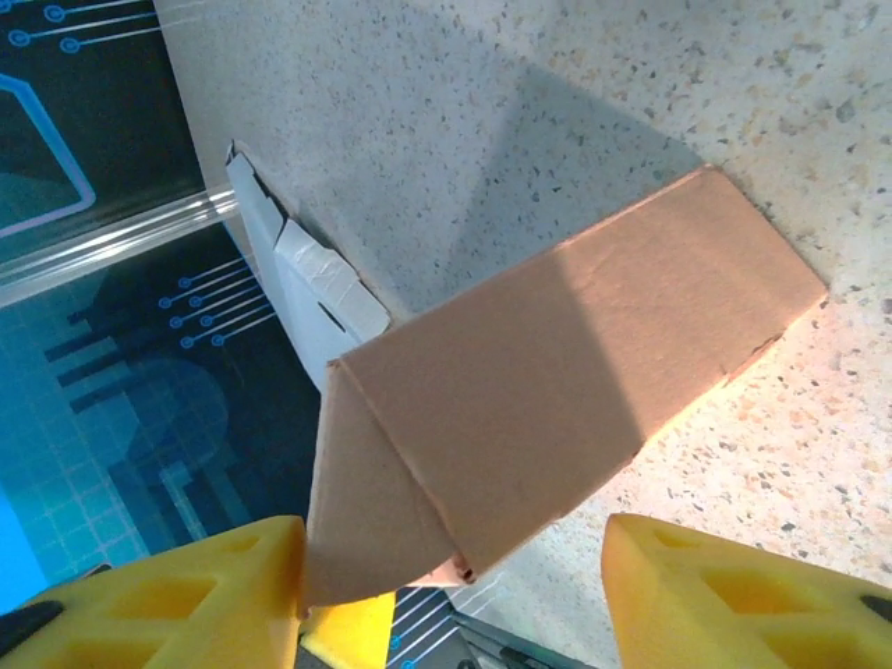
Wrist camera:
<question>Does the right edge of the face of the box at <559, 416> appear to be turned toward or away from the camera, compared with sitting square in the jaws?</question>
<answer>away</answer>
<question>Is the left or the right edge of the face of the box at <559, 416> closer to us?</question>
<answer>left</answer>
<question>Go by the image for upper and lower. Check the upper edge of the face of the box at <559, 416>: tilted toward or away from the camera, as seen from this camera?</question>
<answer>away</answer>
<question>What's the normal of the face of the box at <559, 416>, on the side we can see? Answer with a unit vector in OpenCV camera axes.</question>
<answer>[0.15, -0.38, -0.91]</answer>
